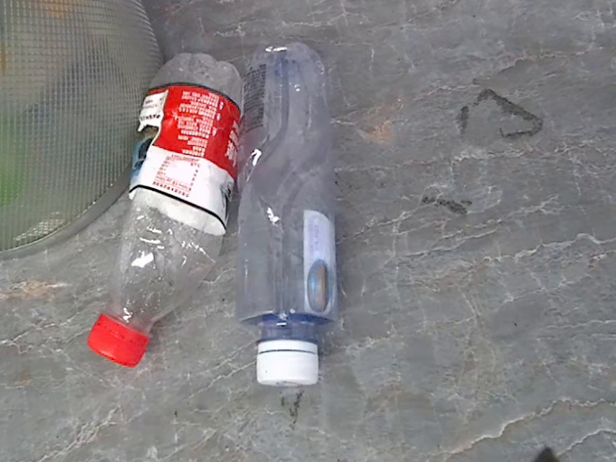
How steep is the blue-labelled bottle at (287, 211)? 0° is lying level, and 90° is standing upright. 3 degrees
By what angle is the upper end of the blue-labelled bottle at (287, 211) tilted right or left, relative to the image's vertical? Left by 1 degree
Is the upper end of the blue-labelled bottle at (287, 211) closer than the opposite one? Nope
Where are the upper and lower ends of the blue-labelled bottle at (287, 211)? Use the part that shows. (285, 43) and (291, 386)
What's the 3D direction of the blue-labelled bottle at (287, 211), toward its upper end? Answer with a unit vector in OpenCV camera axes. [-0.03, -0.97, 0.25]
